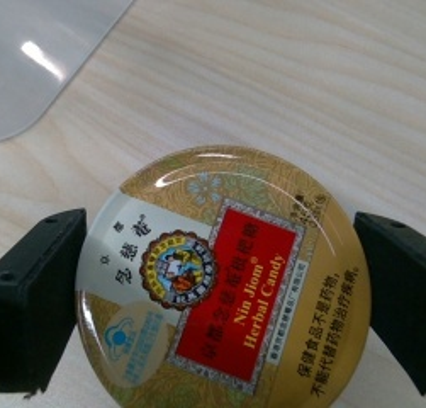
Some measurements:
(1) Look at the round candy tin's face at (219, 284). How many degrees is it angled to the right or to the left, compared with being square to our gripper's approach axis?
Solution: right by 1 deg
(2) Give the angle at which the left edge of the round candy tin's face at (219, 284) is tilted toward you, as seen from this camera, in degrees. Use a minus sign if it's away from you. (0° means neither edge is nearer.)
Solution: 7
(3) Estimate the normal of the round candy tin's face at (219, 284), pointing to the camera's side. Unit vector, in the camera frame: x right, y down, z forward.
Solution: [0.11, -0.18, -0.98]
